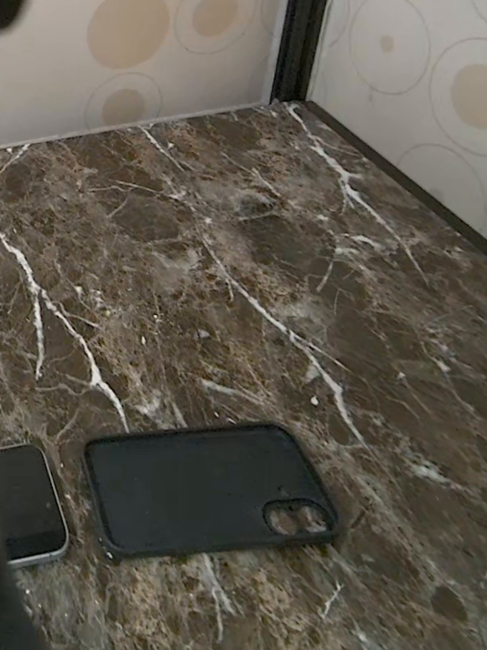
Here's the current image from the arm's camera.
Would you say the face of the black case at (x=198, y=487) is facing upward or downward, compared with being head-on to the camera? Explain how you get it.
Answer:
Normal (right, down, forward): x=0.19, y=-0.67, z=-0.72
Result: Upward.
